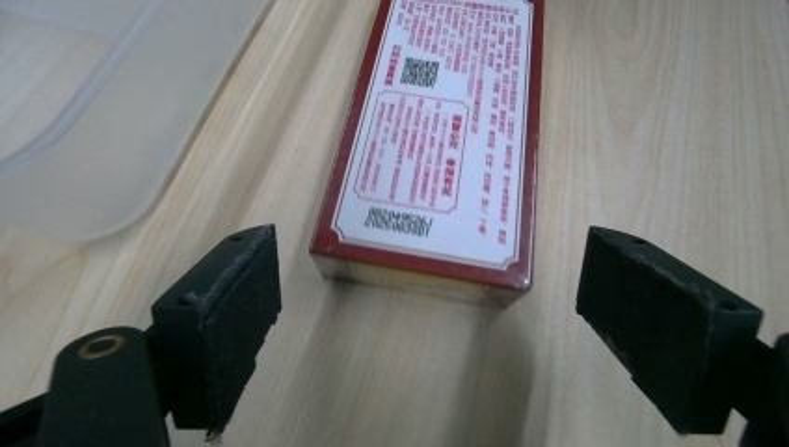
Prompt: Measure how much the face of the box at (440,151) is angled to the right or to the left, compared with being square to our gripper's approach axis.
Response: 1 degree right

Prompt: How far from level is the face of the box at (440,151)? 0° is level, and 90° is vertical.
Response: 1 degree

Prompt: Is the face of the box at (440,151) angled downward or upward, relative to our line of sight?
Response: up

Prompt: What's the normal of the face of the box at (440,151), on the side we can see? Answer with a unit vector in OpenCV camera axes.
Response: x=0.02, y=-0.38, z=-0.93

